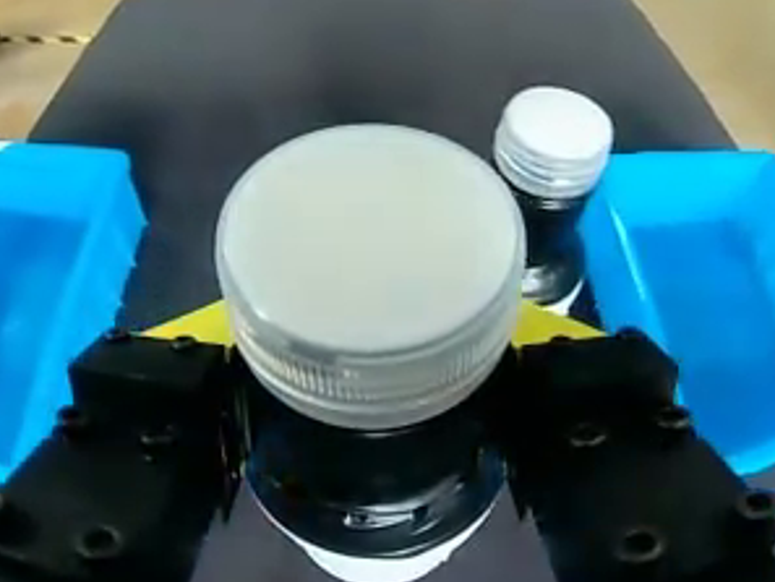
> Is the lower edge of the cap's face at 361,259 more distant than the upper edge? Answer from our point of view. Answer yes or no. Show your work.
Normal (right, down, forward): (0.00, -0.42, -0.91)
Result: No.
